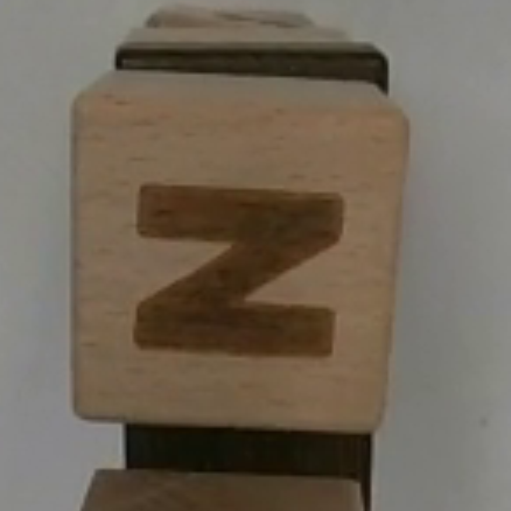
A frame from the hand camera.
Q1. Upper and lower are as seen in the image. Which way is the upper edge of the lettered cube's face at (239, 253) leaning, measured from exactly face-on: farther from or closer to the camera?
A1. closer

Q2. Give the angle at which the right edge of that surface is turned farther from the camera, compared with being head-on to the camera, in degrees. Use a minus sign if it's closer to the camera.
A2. 0

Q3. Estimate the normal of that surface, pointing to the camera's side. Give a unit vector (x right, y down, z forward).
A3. x=0.01, y=0.20, z=-0.98

